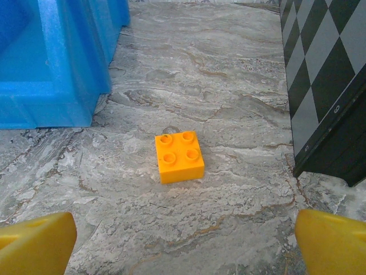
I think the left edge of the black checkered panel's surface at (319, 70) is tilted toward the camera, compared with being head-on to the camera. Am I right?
Nope.
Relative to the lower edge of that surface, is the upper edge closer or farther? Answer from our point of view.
Farther.
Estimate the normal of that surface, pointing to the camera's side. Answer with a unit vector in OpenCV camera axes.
x=-0.98, y=-0.18, z=0.13
